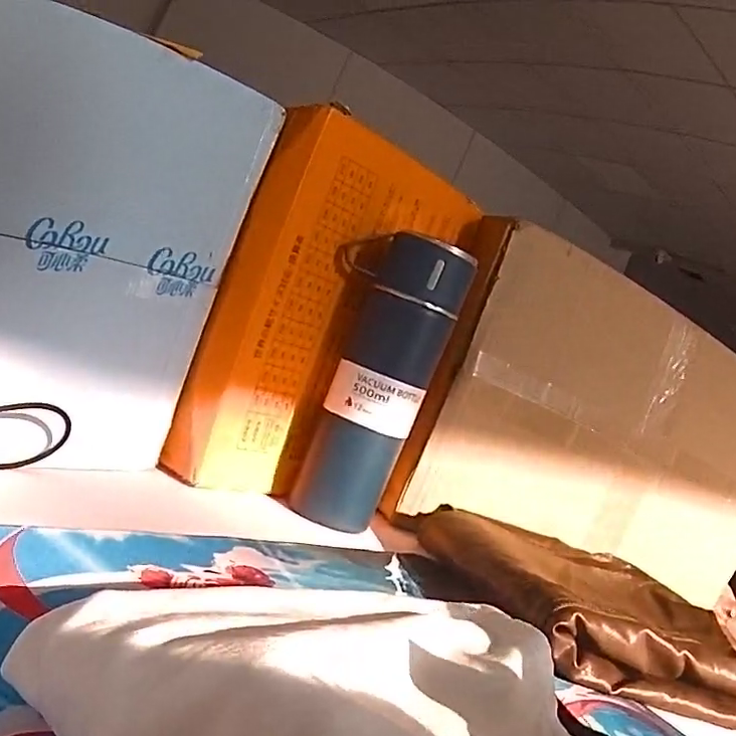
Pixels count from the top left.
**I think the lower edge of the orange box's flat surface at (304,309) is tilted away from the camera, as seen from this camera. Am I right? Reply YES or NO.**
YES

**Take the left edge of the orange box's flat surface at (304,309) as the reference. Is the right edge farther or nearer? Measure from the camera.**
farther

